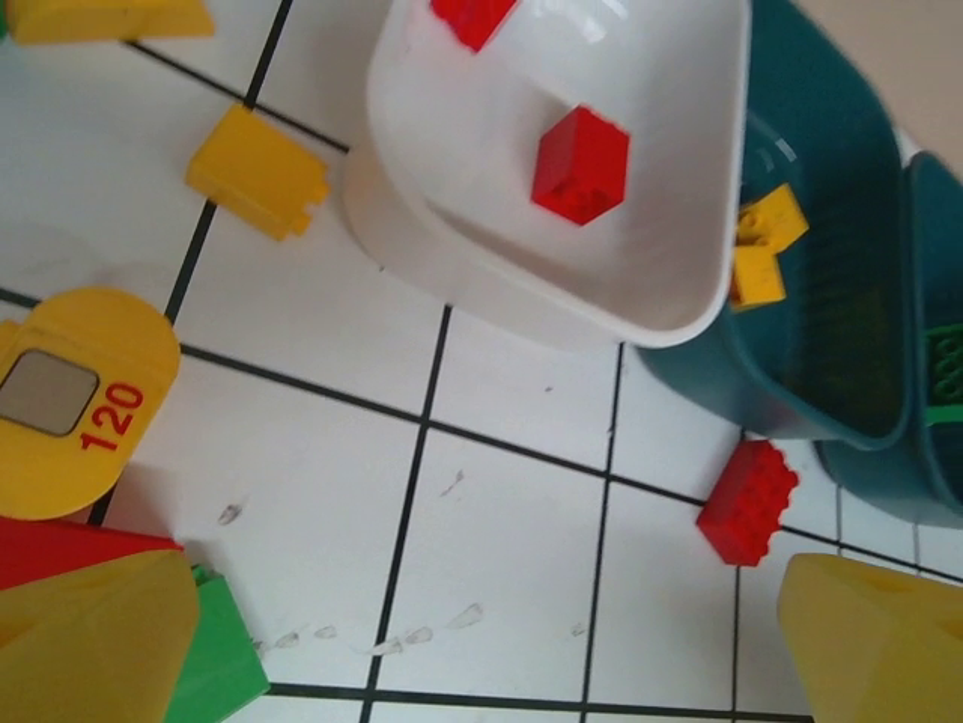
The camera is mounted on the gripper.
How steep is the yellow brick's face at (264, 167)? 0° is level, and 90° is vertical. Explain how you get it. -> Normal (right, down, forward): [0.52, -0.16, -0.84]
Up: [0.52, -0.19, -0.83]
Result: 1°.
